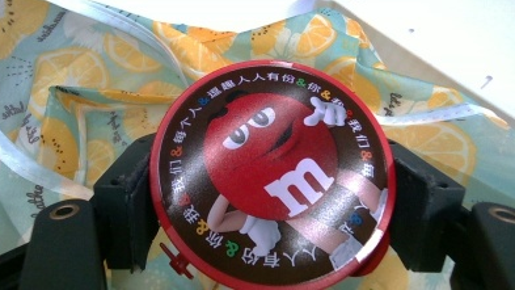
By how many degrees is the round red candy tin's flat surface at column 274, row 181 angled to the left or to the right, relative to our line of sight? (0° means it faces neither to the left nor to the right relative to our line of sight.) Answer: To the right by 8°.
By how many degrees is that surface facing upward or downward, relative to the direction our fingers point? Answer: Upward by 41°.
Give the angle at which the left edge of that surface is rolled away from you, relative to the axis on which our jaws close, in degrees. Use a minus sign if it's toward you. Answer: -1
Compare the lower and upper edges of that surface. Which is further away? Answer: The upper edge.
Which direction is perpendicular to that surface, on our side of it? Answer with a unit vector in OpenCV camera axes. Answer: (0.08, -0.36, -0.93)
